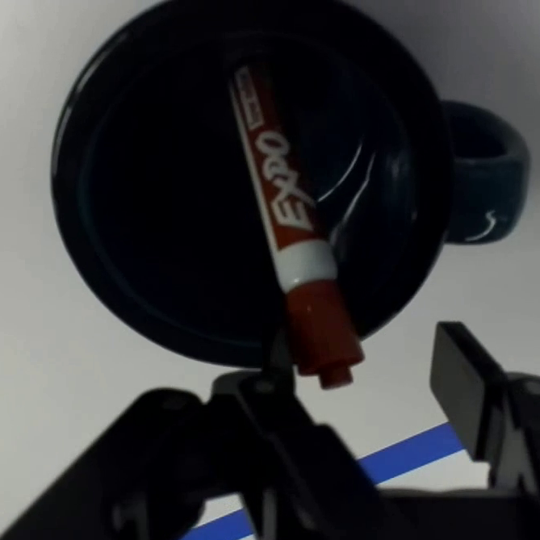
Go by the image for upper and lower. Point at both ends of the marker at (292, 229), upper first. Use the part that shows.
(243, 65) and (340, 386)
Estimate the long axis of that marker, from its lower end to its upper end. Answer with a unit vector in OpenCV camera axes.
x=-0.25, y=-0.89, z=0.38
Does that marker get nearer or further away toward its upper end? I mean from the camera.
further away
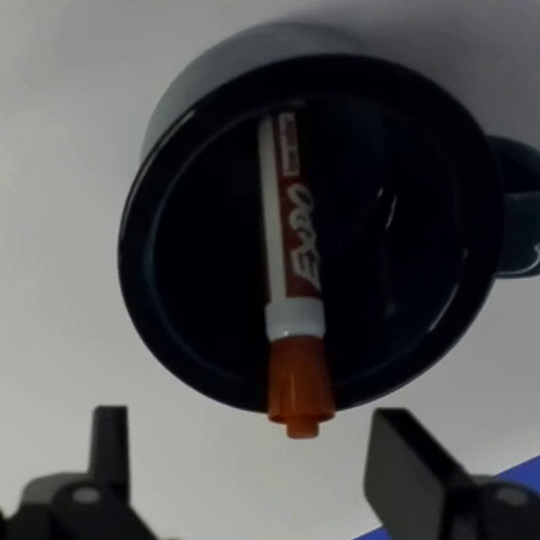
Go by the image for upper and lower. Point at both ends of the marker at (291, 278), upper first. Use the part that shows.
(280, 112) and (302, 438)
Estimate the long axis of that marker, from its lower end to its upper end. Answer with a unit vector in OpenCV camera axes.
x=-0.07, y=-0.94, z=0.34
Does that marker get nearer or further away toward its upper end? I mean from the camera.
further away
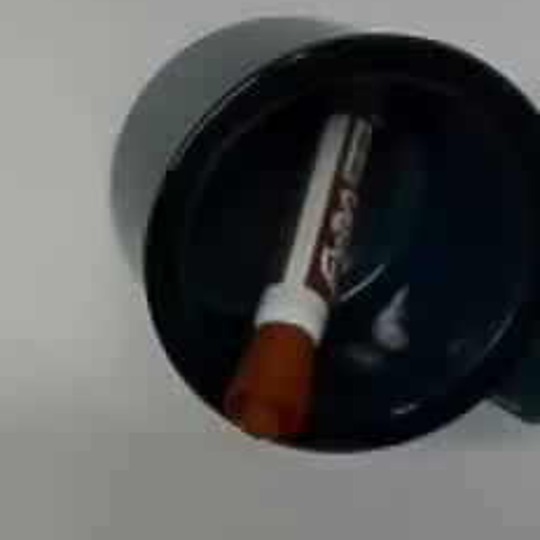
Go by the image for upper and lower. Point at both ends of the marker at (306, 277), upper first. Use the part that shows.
(358, 113) and (256, 437)
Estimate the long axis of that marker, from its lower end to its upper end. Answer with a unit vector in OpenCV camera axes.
x=0.24, y=-0.76, z=0.61
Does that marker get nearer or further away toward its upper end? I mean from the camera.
further away
